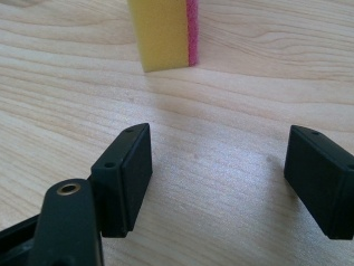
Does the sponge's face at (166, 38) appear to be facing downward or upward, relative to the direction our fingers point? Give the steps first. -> Normal (right, down, forward): (0.10, 0.88, -0.47)
Fingers: (0.08, -0.30, 0.95)
Result: down
